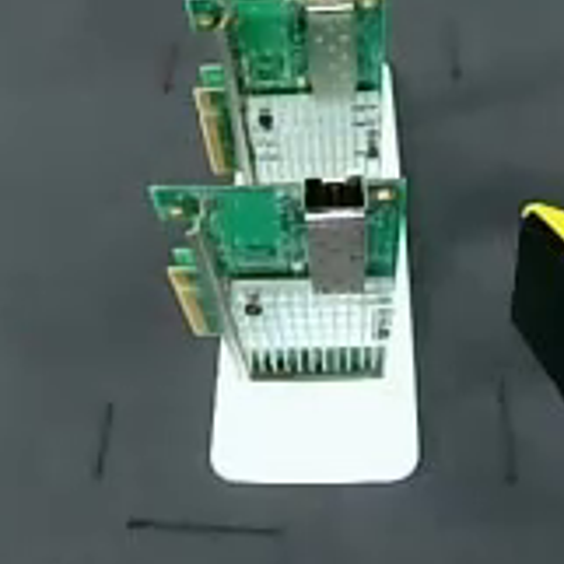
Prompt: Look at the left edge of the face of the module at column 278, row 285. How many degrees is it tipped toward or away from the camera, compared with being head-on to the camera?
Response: 0 degrees

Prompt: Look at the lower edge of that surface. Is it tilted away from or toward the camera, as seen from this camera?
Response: Away from the camera

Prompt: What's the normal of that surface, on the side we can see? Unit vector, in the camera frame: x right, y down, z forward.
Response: [0.00, 0.86, -0.51]

